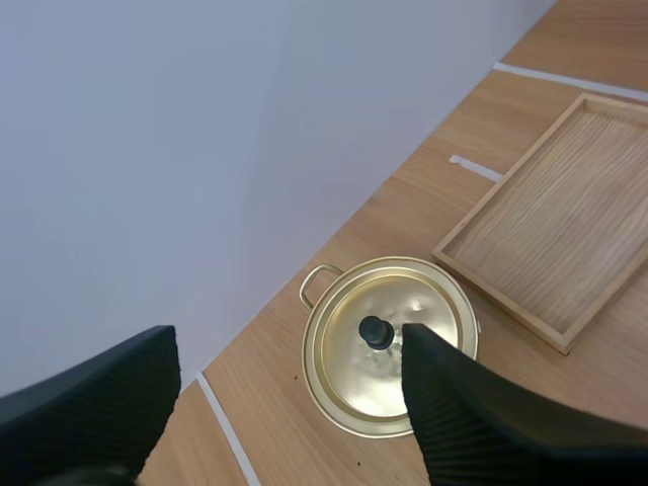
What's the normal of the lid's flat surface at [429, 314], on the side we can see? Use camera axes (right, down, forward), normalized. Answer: (-0.47, -0.49, -0.73)
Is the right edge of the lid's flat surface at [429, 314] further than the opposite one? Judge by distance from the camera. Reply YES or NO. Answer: NO
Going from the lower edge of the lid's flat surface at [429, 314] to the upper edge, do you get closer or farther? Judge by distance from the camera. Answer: Farther
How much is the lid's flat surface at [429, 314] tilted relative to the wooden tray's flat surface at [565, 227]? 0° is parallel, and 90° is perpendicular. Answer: 0°
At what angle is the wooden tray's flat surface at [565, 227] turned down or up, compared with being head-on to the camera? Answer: 31° up
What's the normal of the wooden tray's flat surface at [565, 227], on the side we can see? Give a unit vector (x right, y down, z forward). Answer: (-0.47, -0.49, -0.74)
